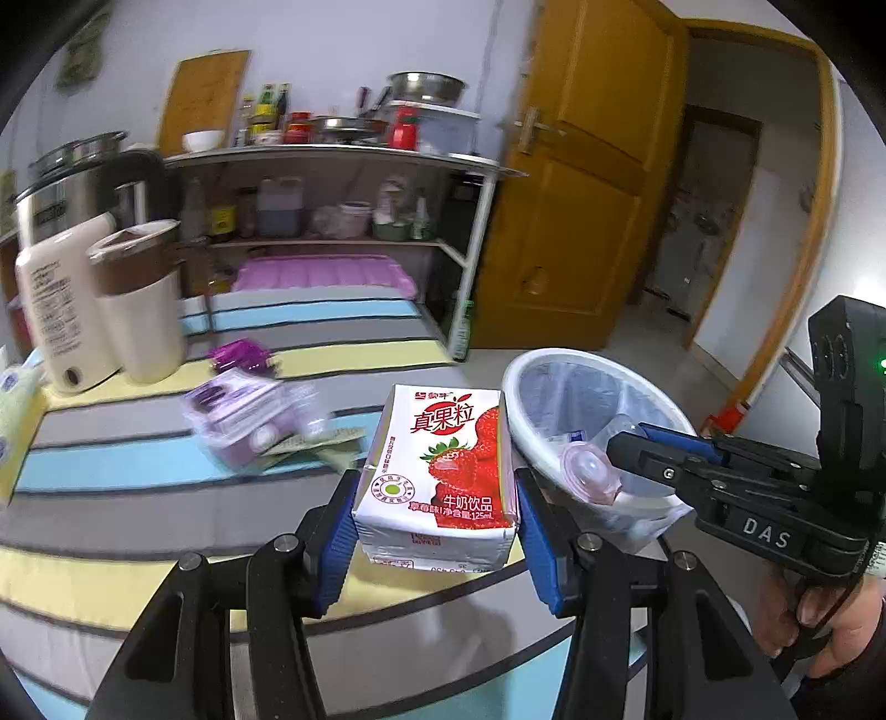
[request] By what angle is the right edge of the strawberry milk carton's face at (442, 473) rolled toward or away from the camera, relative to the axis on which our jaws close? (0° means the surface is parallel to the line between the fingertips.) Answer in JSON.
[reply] {"direction": "none", "degrees": 0}
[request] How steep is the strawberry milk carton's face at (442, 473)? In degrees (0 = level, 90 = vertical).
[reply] 9 degrees.
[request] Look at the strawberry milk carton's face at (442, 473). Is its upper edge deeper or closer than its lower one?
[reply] Deeper.
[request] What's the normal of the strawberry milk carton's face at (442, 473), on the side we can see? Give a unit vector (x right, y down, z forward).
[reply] (0.02, -0.84, -0.54)
